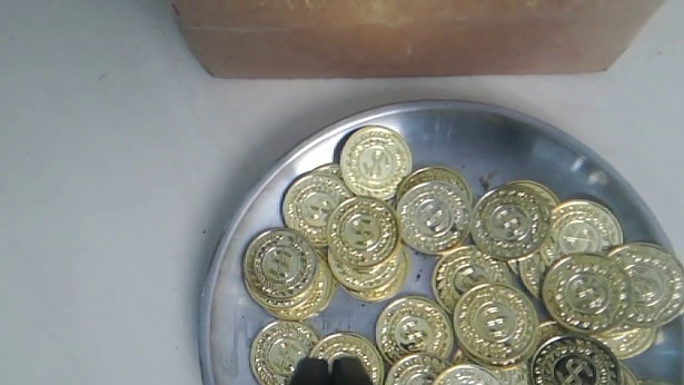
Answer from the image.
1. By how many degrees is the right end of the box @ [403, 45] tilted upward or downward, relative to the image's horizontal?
0°.
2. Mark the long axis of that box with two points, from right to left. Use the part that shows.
[656, 44] and [176, 45]
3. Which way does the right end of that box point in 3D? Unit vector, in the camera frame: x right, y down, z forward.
(1.00, 0.02, -0.06)
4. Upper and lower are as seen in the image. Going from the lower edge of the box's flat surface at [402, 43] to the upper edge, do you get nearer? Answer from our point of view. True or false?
True.
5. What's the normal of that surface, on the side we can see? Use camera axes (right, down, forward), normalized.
(-0.03, 0.97, -0.25)
